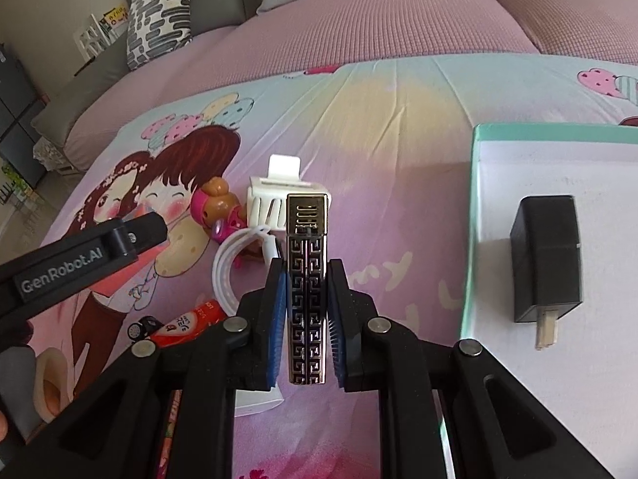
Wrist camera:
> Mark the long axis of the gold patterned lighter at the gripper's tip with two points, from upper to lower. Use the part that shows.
(304, 193) and (307, 384)
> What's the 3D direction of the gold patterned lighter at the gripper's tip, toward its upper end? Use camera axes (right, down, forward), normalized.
[-0.02, -1.00, -0.05]
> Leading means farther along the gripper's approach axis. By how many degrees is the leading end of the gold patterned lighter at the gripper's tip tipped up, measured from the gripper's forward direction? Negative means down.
68
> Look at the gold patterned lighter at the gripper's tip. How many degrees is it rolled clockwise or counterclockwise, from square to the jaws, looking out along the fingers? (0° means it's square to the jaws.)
1° counterclockwise
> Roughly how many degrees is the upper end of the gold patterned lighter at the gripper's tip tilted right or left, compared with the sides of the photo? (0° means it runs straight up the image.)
1° left
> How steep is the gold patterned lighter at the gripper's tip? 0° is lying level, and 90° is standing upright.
33°
